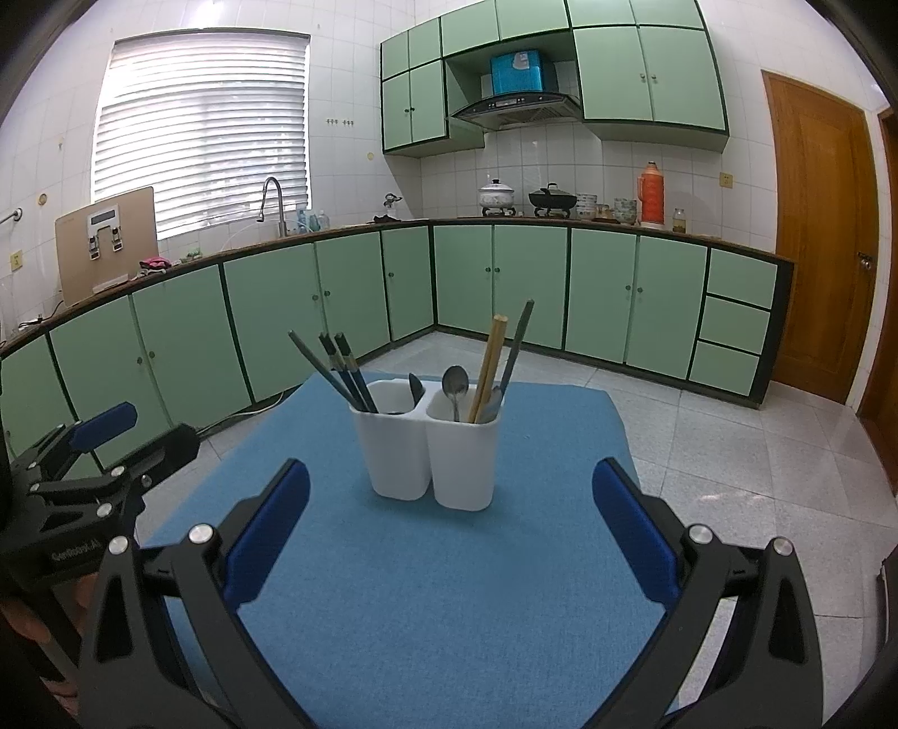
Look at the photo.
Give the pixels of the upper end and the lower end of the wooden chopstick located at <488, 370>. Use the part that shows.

<502, 315> and <473, 424>

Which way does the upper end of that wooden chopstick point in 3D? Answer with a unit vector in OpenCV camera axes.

(0.14, -0.77, -0.63)

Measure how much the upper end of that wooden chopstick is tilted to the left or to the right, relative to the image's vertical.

To the right by 15°

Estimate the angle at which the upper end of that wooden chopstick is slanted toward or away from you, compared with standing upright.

Toward me by 14°

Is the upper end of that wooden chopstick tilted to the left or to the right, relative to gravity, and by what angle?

To the right by 12°

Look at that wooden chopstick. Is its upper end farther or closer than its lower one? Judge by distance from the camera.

Closer

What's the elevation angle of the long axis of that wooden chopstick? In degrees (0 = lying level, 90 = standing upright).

72°

